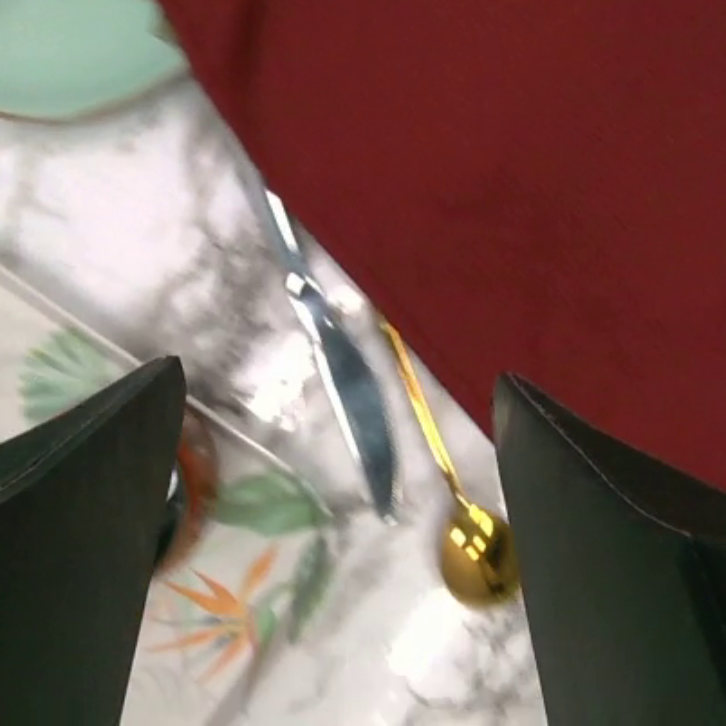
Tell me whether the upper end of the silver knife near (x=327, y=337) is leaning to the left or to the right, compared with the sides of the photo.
Left
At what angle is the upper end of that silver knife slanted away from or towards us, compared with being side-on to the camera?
2° towards
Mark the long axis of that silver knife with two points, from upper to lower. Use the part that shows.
(x=250, y=161) and (x=405, y=515)
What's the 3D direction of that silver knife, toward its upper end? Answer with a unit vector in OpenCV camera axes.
(-0.40, -0.91, -0.08)
